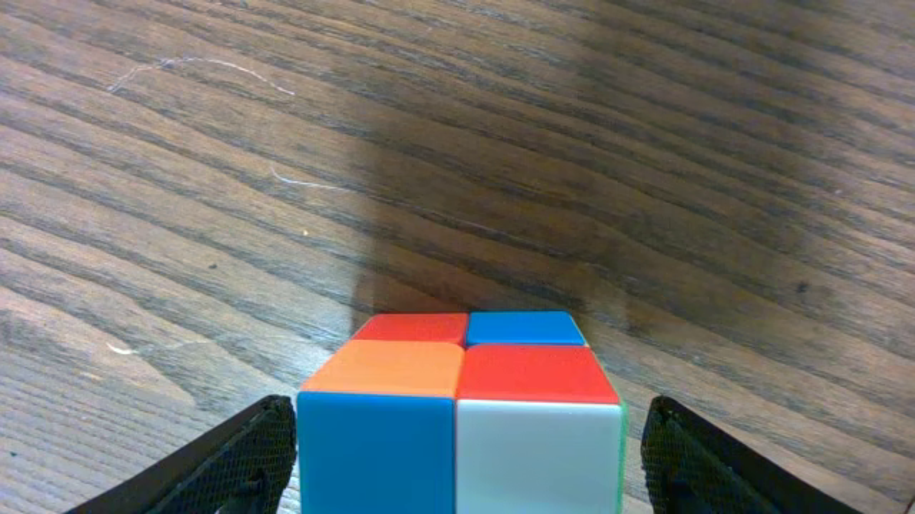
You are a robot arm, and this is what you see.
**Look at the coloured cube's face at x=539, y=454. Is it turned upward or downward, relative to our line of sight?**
downward

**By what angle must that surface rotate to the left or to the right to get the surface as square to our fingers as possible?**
turn it to the right by 6 deg

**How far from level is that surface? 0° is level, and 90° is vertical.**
1 deg

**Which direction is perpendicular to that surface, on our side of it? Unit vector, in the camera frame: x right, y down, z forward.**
x=-0.11, y=0.11, z=-0.99

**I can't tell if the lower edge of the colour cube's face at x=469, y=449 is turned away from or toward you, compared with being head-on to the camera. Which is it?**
away from me

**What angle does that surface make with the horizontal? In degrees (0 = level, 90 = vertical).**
1 deg

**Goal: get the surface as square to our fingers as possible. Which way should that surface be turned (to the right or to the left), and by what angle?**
turn it to the right by 6 deg

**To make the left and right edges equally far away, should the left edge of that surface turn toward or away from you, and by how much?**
turn it toward me by 5 deg

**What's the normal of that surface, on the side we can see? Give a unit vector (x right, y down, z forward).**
x=-0.10, y=0.10, z=-0.99

